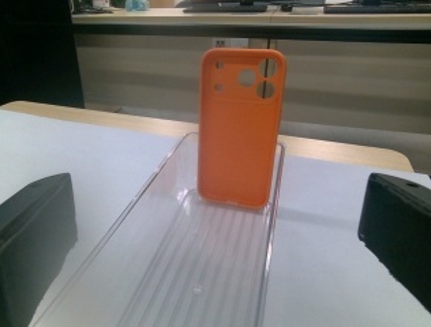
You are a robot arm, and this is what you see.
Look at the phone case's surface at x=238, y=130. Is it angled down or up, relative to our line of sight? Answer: down
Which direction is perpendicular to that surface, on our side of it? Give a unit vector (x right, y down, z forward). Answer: x=-0.20, y=0.33, z=-0.92
